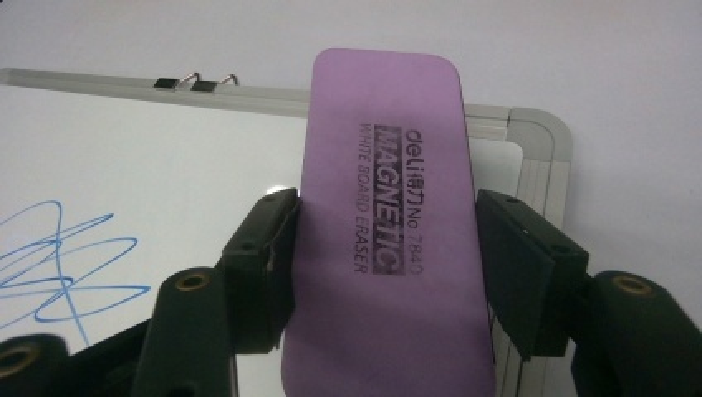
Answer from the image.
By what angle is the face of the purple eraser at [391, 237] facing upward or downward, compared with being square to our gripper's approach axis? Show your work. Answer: Normal (right, down, forward): [-0.01, -0.37, -0.93]
Fingers: [-0.01, -0.31, 0.95]
Result: up by 40 degrees
